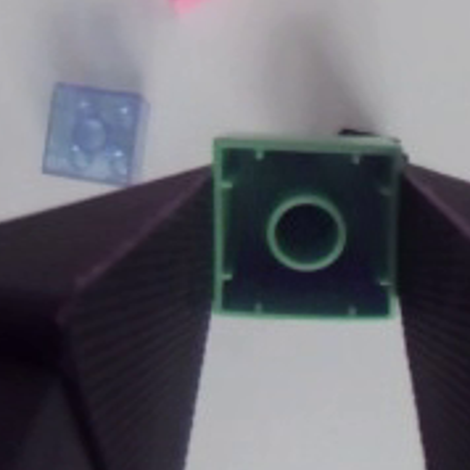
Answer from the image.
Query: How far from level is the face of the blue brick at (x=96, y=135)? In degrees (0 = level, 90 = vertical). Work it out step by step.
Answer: Normal (right, down, forward): x=-0.01, y=0.03, z=-1.00
Up: x=-0.04, y=0.06, z=-1.00
Result: 2 deg
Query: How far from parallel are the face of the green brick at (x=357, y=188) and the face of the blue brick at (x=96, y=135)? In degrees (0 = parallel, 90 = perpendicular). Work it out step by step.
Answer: Normal (right, down, forward): x=-0.17, y=0.28, z=-0.94
Other normal: x=-0.01, y=0.03, z=-1.00
Result: 17 deg
